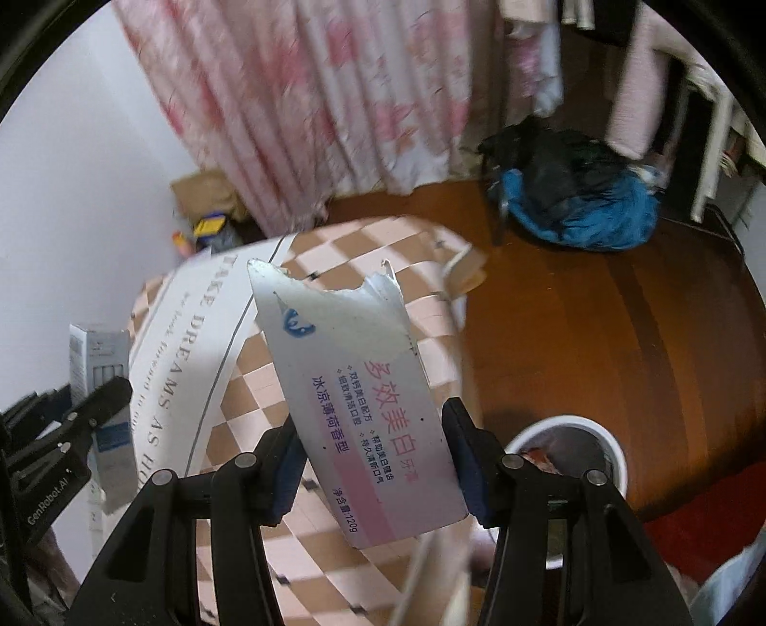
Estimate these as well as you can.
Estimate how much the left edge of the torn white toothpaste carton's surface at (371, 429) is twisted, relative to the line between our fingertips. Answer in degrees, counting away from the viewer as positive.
-1

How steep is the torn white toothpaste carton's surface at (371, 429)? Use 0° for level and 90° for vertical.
22°

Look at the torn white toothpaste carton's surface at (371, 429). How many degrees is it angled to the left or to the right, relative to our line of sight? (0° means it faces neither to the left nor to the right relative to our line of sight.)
0°

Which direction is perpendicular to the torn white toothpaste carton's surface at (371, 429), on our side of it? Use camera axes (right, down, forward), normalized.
[0.04, -0.19, -0.98]

